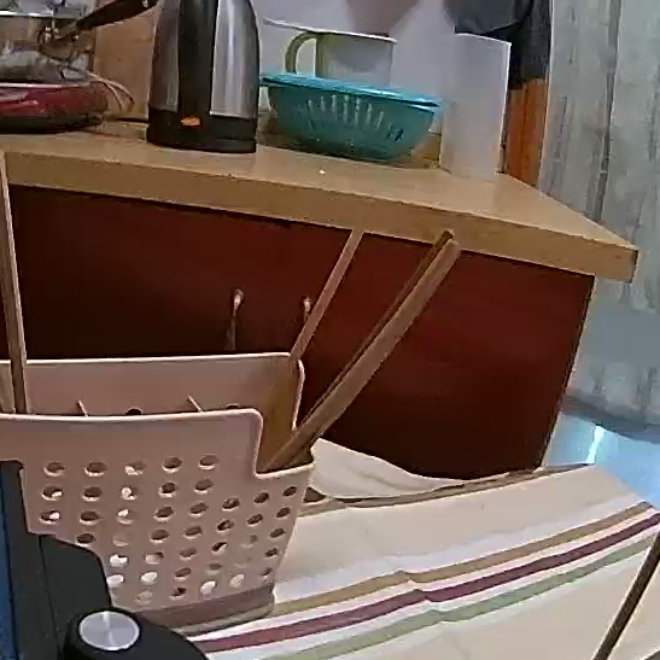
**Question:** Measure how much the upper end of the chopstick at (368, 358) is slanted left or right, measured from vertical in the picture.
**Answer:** Right by 38 degrees

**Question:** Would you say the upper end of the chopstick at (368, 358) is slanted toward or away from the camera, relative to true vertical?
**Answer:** Away

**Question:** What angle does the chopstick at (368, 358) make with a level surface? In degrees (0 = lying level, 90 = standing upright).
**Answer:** 62 degrees

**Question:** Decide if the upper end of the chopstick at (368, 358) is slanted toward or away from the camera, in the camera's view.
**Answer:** Toward

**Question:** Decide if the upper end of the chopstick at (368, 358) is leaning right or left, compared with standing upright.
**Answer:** Right

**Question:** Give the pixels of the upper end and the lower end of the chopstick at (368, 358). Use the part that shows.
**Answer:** (456, 237) and (271, 475)

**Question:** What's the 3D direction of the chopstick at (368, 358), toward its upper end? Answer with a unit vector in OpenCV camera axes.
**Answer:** (0.62, -0.78, -0.14)

